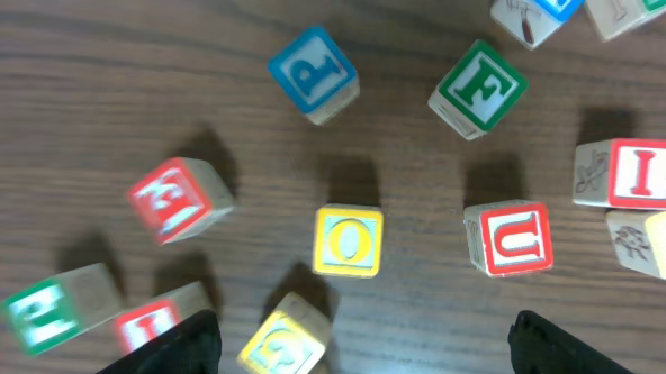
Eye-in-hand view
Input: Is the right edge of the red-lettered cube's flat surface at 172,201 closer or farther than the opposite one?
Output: closer
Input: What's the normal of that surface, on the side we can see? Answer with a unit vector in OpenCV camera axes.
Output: [-0.11, 0.01, -0.99]
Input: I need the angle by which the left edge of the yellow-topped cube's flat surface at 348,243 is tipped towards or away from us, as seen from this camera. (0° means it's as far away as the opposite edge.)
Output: 4° away from us
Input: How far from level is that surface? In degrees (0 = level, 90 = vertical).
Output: 1°
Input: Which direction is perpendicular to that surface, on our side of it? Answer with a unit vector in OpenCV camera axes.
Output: [-0.12, 0.02, -0.99]
